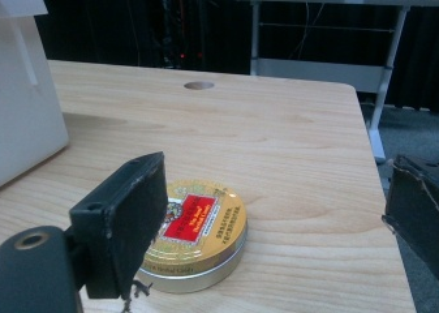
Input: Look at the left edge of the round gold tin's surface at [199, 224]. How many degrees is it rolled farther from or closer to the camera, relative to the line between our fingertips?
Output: 1° closer to the camera
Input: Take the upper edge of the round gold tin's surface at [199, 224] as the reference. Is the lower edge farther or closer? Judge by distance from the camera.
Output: closer
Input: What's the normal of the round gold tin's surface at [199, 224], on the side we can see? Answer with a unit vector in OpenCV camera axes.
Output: [-0.03, -0.86, -0.51]
